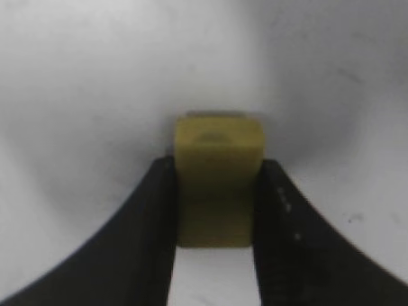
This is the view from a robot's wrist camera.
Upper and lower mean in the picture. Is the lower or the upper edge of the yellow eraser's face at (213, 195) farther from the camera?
lower
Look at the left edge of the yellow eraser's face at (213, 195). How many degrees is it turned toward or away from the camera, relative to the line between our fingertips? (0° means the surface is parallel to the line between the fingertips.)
away by 1 degree
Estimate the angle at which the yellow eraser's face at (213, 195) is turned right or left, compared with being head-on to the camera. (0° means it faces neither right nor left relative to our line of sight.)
0 degrees
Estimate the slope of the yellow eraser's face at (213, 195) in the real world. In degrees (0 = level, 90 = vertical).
5 degrees
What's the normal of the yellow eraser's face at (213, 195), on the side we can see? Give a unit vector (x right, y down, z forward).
(-0.02, 0.51, -0.86)
